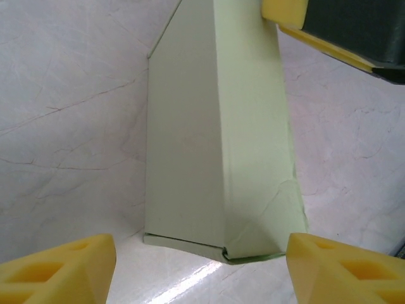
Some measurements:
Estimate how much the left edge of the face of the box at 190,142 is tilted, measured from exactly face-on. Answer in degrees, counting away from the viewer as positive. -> 64
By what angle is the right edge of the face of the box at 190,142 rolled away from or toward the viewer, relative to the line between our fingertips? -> toward the viewer by 61 degrees
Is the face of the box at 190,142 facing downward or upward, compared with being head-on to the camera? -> upward
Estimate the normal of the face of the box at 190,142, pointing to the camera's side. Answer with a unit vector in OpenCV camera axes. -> (-0.87, -0.08, -0.49)
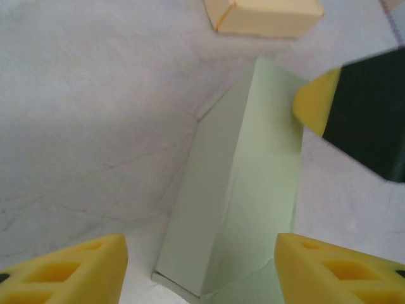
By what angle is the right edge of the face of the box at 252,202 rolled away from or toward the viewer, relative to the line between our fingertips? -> away from the viewer by 17 degrees
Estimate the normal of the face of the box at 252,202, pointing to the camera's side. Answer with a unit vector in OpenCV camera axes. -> (0.29, -0.29, -0.91)
